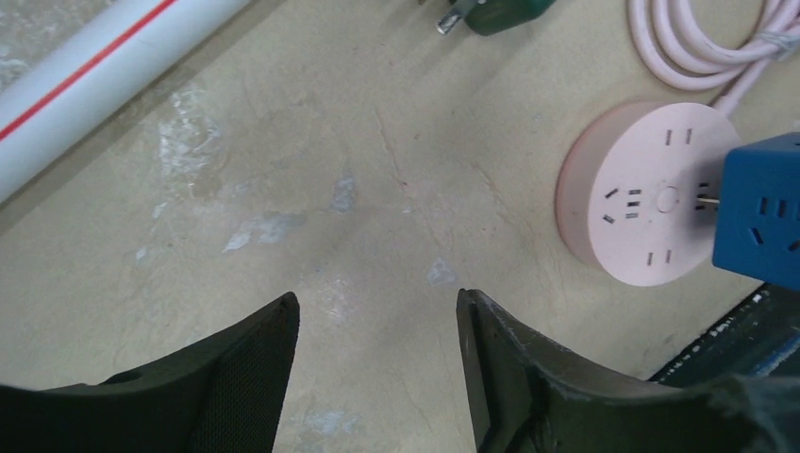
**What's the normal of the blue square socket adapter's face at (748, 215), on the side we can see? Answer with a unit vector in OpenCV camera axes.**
(-0.94, 0.17, -0.31)

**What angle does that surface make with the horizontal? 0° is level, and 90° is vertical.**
83 deg.

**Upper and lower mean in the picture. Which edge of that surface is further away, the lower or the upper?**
The lower edge.

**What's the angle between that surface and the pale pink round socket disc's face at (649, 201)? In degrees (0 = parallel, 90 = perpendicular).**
83 deg.

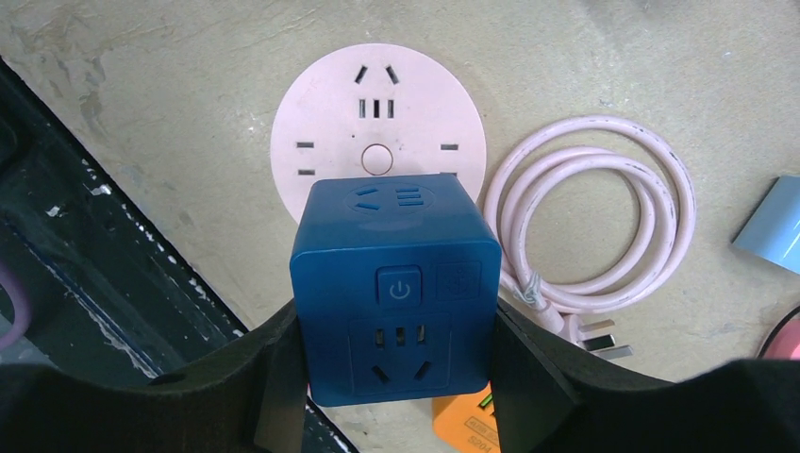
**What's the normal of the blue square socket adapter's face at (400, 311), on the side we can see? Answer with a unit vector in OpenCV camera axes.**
(0.07, 0.35, -0.94)

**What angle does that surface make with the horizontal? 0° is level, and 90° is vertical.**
9 deg.

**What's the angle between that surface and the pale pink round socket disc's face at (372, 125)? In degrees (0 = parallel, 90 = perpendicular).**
9 deg.

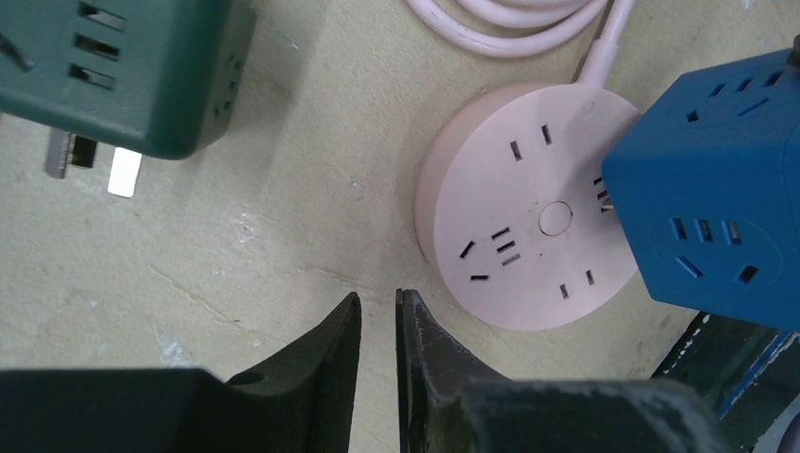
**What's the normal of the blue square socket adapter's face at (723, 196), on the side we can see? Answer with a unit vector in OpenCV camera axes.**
(-0.80, 0.53, -0.29)

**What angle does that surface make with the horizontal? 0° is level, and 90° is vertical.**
74 deg.

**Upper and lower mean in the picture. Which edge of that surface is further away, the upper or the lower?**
The lower edge.

